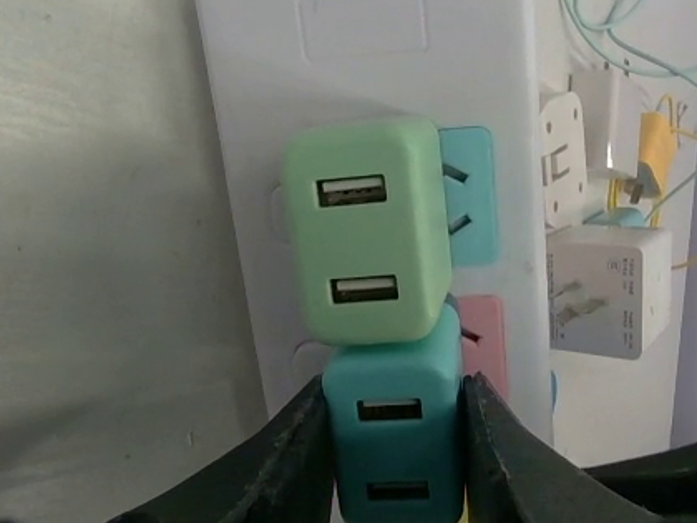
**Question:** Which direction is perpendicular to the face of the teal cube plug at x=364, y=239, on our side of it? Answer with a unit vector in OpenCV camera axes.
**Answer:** x=-0.11, y=0.23, z=-0.97

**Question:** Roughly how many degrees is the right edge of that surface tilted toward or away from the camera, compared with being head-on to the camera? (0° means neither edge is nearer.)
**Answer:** toward by 5 degrees

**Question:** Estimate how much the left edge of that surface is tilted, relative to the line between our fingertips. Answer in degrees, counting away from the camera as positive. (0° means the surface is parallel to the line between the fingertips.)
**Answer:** 0

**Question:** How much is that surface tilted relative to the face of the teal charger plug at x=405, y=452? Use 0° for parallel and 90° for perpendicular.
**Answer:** 3 degrees

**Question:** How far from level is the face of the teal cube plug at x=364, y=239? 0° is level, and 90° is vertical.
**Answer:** 56 degrees

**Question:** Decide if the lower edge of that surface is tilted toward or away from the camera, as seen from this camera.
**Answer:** away

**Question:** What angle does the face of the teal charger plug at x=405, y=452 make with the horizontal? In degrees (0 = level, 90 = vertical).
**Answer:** 58 degrees

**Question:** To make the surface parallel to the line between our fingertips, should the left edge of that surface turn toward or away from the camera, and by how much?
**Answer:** turn it toward the camera by 2 degrees

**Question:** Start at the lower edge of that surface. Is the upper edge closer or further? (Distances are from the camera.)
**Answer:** closer

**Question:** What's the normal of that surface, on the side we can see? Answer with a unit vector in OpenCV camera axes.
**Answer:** x=-0.15, y=0.19, z=-0.97

